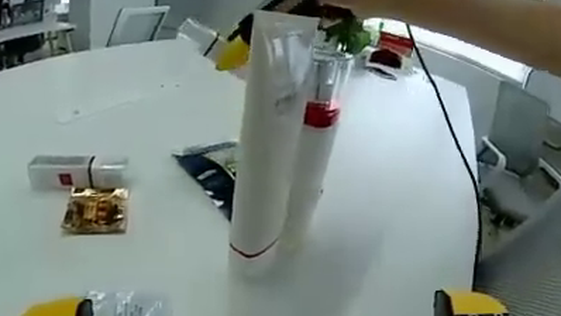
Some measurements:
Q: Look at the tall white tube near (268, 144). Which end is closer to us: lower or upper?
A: upper
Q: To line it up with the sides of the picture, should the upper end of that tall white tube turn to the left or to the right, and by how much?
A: turn it left by 8°
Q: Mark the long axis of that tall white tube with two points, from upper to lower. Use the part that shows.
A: (285, 14) and (250, 275)
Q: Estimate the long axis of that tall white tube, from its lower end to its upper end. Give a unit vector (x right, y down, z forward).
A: x=0.14, y=-0.87, z=-0.47
